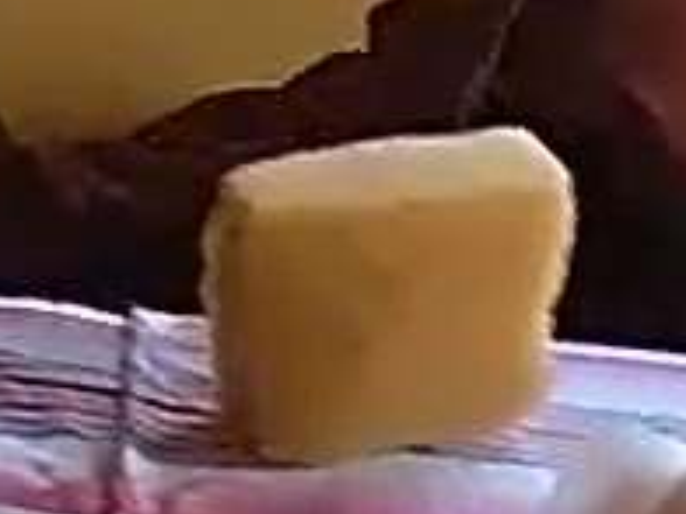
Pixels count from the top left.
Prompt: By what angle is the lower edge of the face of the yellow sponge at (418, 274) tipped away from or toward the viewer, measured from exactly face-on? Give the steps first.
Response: Normal (right, down, forward): x=0.36, y=0.36, z=-0.86
Result: 24° away from the viewer.

